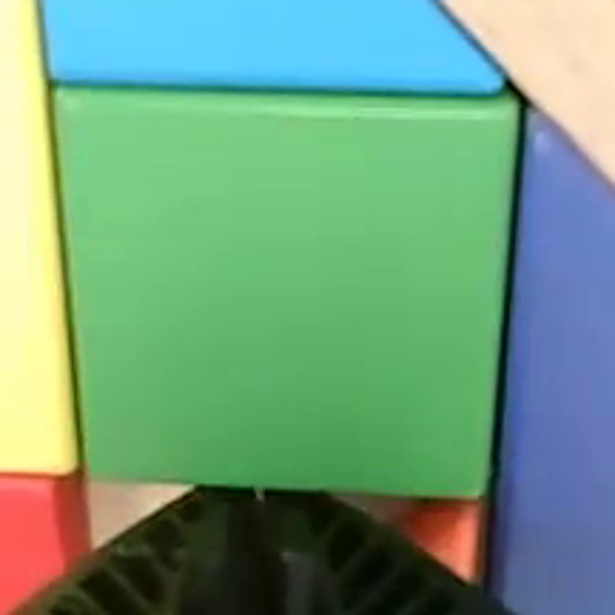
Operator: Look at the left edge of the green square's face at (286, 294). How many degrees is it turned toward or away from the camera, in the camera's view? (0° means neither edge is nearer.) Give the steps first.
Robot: Normal (right, down, forward): (-0.05, 0.44, -0.90)
Result: Away from the camera by 4°
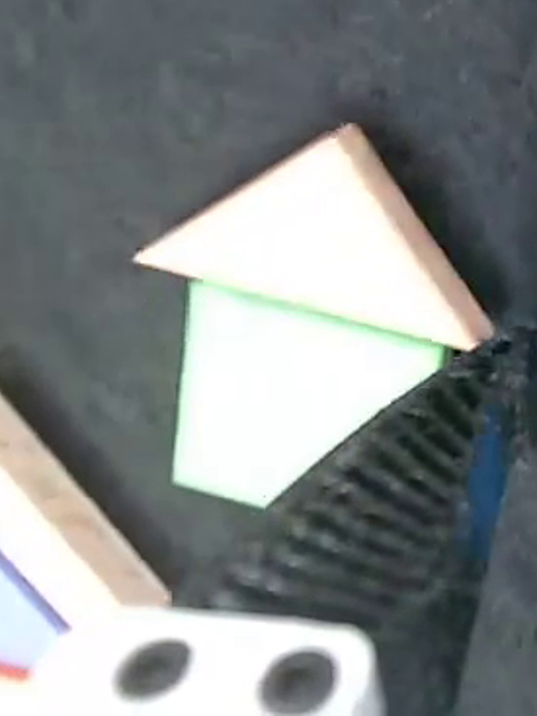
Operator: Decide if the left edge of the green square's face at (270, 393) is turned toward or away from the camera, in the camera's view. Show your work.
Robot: Normal (right, down, forward): (-0.40, 0.48, -0.78)
Result: Away from the camera
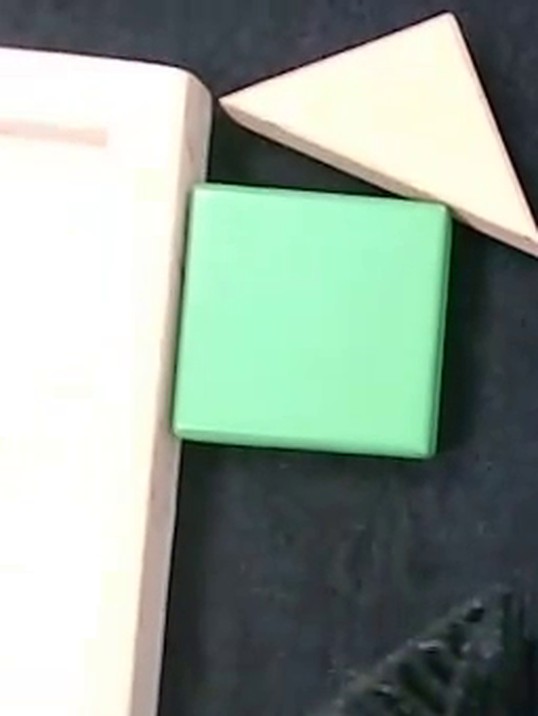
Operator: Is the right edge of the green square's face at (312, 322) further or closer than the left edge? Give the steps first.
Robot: Normal (right, down, forward): (-0.31, -0.15, -0.94)
Result: Closer
